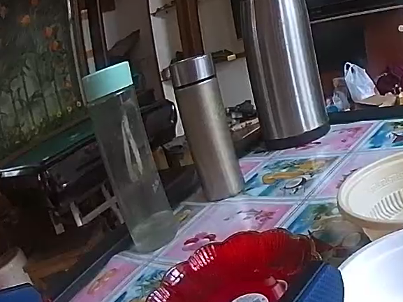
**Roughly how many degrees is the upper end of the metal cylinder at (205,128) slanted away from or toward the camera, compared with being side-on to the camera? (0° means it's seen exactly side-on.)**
toward the camera by 9 degrees

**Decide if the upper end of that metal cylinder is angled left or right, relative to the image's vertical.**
left

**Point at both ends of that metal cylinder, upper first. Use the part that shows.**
(191,56) and (225,198)

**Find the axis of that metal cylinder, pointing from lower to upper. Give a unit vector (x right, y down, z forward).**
[-0.29, -0.94, -0.20]

